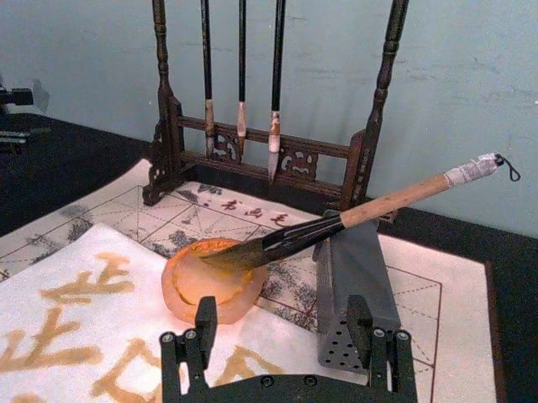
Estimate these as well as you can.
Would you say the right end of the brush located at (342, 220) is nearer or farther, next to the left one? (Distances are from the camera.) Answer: nearer
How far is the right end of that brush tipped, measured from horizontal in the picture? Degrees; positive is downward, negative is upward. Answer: -21
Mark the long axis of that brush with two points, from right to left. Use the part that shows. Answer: (503, 159) and (206, 272)
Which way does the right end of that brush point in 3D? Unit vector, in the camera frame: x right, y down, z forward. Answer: [0.85, -0.37, -0.38]
